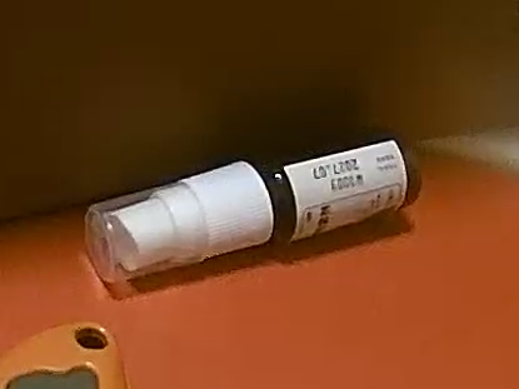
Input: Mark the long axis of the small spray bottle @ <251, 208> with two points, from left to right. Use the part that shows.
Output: <87, 249> and <415, 171>
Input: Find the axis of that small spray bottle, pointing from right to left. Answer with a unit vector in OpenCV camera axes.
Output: (-0.90, 0.22, -0.38)
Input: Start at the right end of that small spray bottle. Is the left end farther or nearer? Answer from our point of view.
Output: nearer
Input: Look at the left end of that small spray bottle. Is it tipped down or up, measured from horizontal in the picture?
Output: down
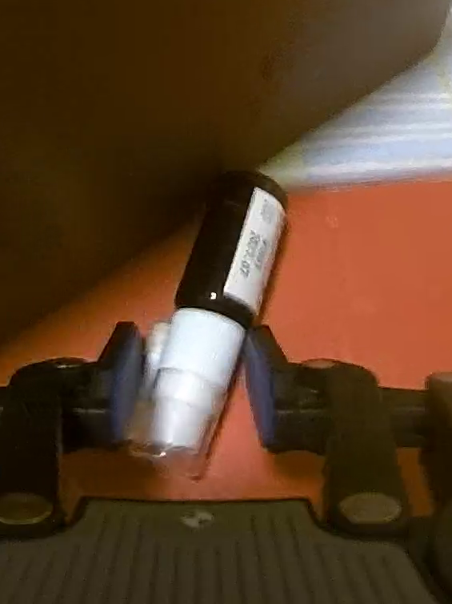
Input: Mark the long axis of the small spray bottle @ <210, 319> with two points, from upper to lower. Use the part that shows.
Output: <260, 173> and <159, 464>
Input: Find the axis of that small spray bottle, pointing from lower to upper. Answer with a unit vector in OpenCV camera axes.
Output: (0.29, -0.86, 0.42)
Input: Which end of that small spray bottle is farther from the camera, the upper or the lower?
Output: upper
